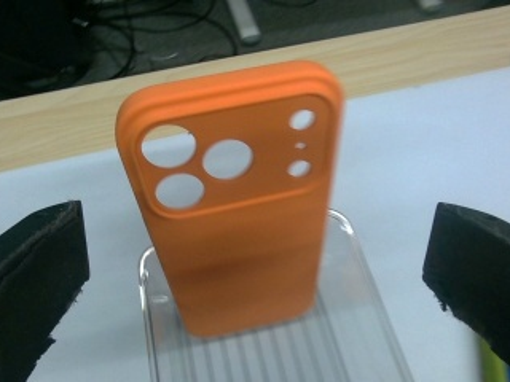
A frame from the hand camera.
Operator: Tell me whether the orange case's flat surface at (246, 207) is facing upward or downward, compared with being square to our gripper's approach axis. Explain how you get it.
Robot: Normal (right, down, forward): (0.24, 0.67, -0.71)
Fingers: (-0.08, -0.30, 0.95)
Result: Downward.
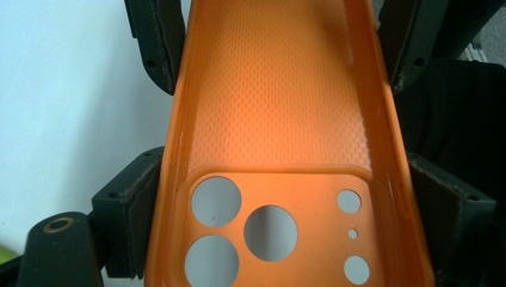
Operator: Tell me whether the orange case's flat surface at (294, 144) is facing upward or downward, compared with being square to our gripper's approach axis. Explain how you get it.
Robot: Normal (right, down, forward): (0.01, -0.35, -0.94)
Fingers: (0.00, -0.30, 0.95)
Result: Upward.
